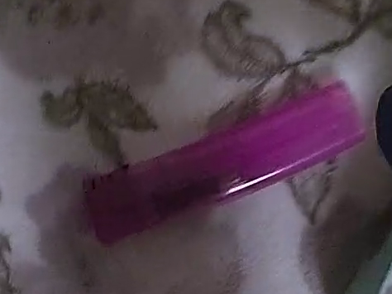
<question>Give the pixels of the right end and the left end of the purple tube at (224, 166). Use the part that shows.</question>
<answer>(356, 105) and (87, 215)</answer>
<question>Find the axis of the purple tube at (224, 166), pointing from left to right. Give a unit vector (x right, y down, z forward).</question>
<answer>(0.92, -0.38, -0.05)</answer>
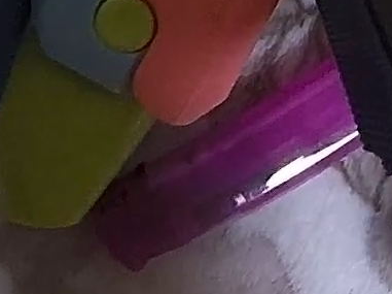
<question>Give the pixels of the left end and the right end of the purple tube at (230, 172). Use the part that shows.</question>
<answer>(96, 235) and (358, 97)</answer>
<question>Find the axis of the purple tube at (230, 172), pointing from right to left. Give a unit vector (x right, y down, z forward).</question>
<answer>(-0.87, 0.48, 0.14)</answer>
